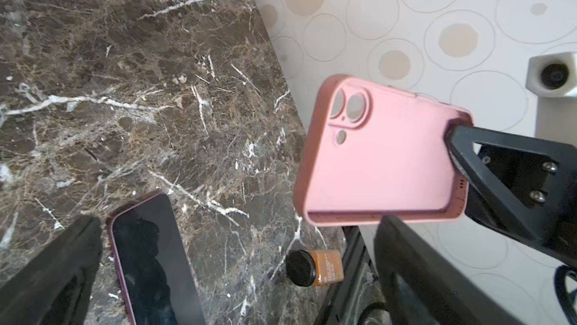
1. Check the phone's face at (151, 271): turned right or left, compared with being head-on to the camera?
Right.
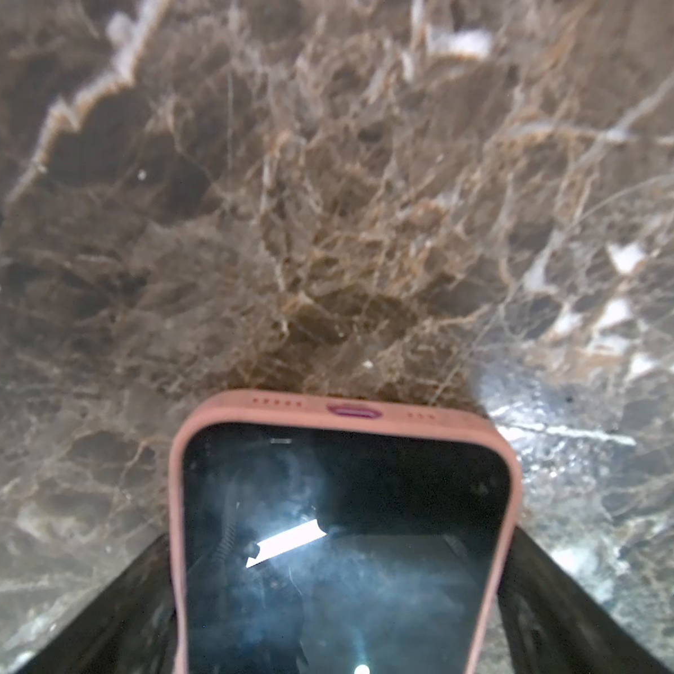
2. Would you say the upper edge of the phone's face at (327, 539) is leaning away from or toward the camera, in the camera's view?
Toward.
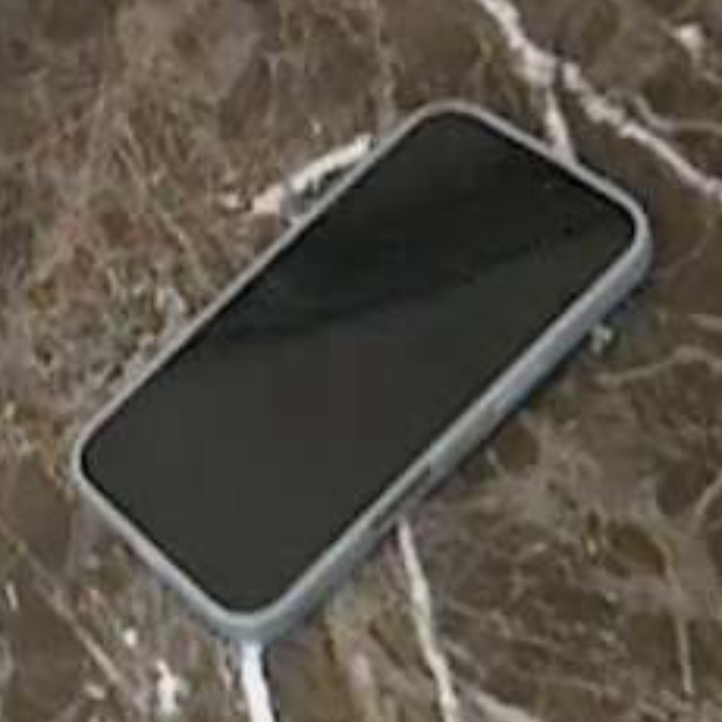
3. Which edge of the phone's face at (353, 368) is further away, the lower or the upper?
Upper.
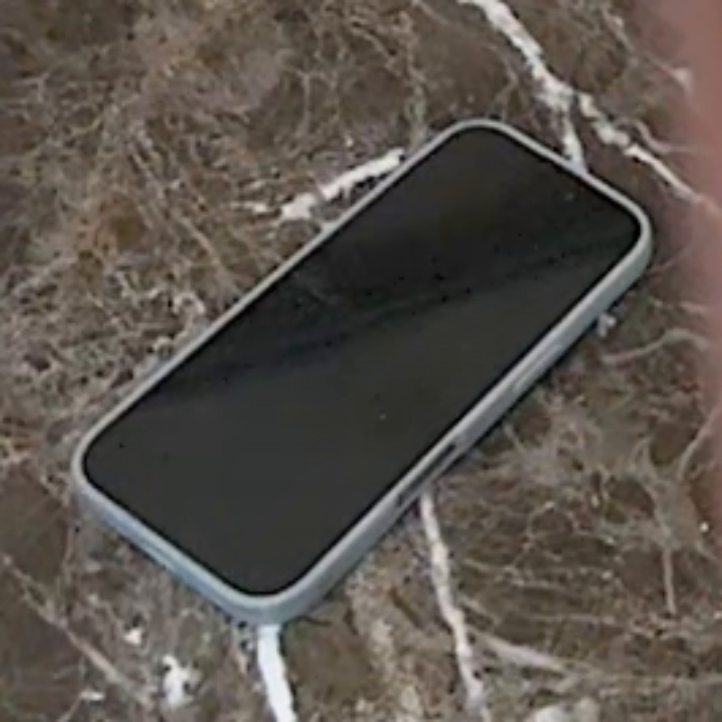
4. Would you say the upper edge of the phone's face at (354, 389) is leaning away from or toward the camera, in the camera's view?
Away.
